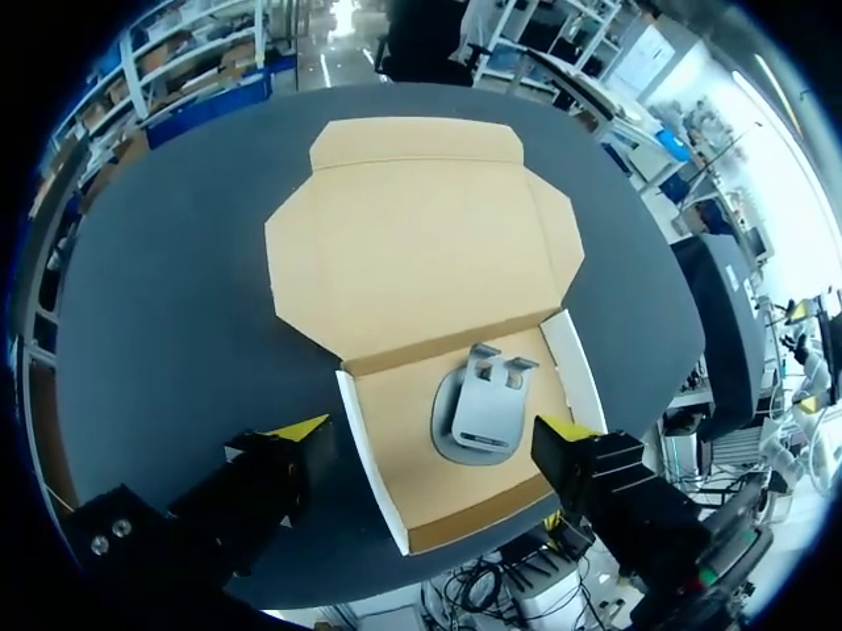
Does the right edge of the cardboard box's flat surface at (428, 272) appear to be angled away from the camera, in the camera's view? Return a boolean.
true

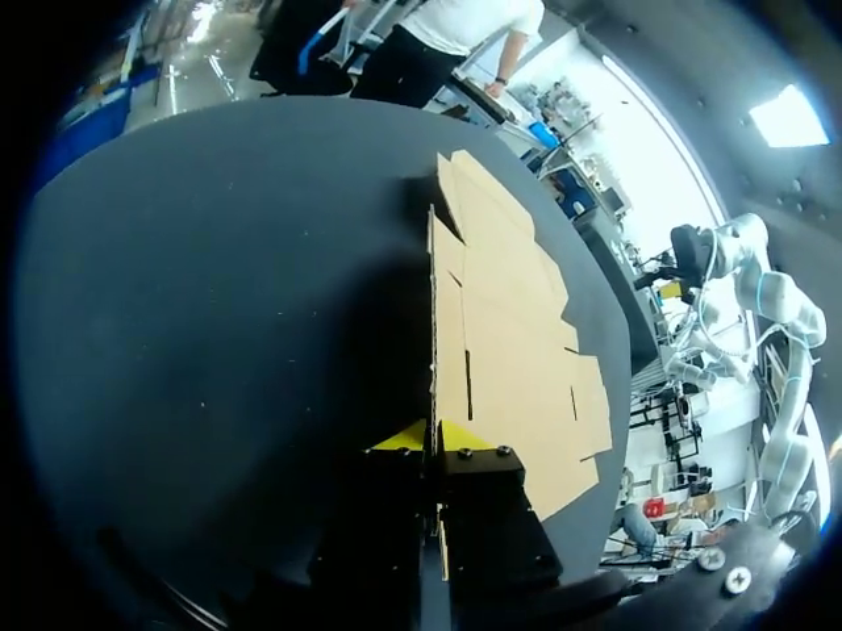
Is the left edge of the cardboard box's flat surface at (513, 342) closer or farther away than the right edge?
closer

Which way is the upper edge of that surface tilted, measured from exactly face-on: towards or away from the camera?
away from the camera

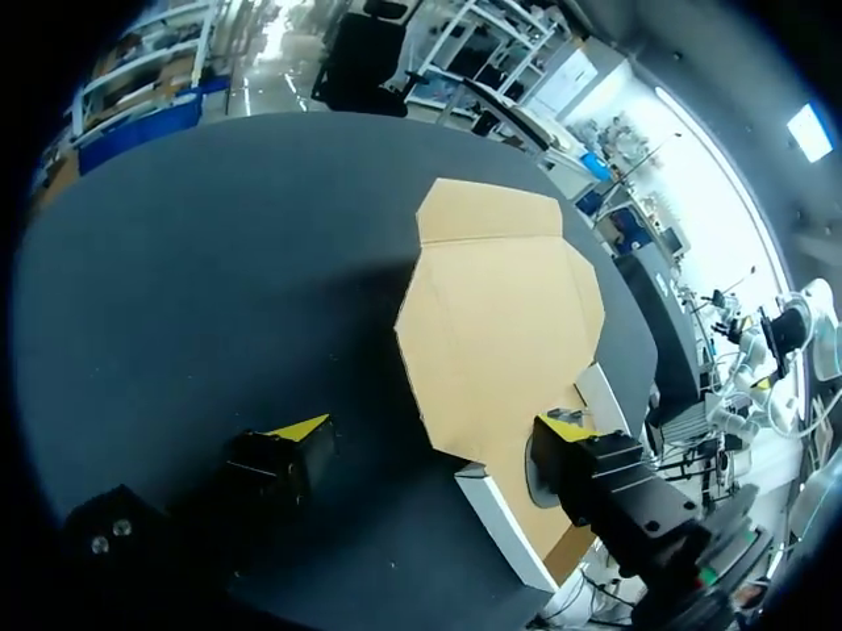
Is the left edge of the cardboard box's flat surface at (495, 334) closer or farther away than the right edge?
closer

